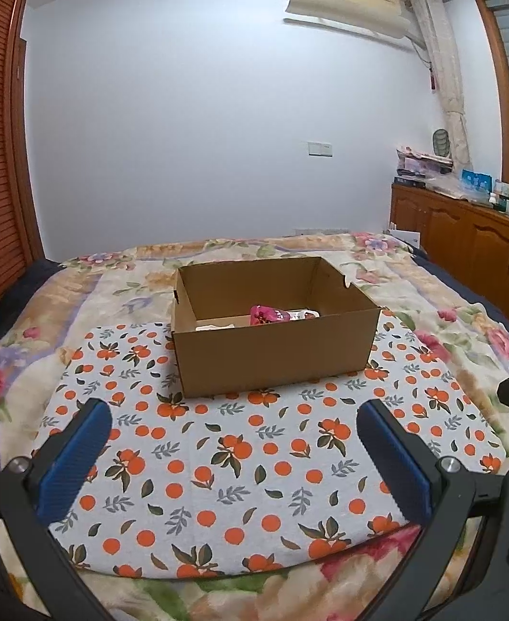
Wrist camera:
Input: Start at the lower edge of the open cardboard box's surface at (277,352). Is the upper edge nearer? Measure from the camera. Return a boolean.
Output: True
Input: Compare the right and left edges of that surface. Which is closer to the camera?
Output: Left
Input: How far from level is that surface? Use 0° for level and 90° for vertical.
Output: 87 degrees
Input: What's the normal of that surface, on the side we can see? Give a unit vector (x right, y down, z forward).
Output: (0.22, 0.52, -0.83)
